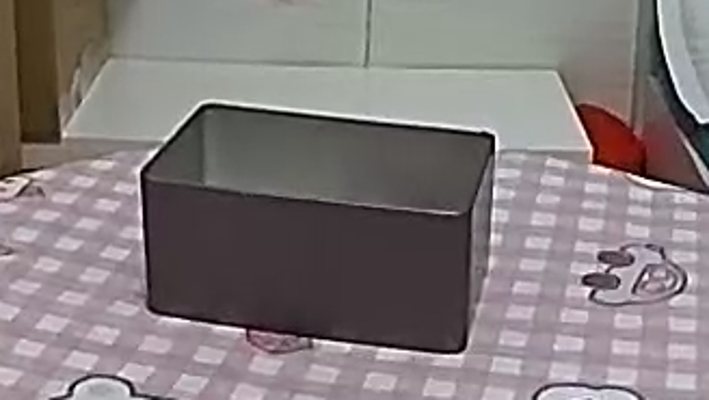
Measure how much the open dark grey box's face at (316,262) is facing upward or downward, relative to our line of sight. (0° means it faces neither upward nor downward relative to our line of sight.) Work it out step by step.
Normal (right, down, forward): (-0.21, 0.39, -0.90)
Result: downward by 26°
